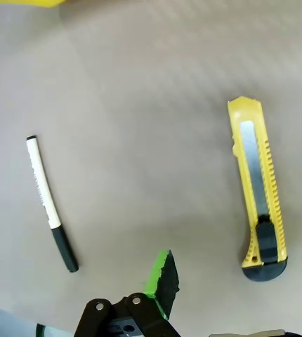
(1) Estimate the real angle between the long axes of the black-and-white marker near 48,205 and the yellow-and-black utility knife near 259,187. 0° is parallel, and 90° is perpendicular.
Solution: 2°.
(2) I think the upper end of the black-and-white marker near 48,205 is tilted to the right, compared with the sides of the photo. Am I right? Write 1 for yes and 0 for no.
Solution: 0
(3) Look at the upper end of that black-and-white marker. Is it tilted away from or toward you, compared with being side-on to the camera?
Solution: Toward.
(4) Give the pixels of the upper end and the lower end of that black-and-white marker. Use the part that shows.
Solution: 30,136 and 75,271
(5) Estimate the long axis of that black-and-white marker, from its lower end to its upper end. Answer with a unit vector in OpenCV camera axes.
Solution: [-0.24, -0.96, -0.15]
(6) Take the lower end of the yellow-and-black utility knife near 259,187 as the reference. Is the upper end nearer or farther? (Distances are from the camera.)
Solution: Nearer.
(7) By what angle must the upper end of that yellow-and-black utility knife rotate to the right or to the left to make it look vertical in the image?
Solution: Turn it right by 10°.
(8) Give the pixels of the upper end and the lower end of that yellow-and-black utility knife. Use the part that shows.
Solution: 241,96 and 274,279
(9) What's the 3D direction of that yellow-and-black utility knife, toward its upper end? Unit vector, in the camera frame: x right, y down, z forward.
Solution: [-0.25, -0.96, -0.12]
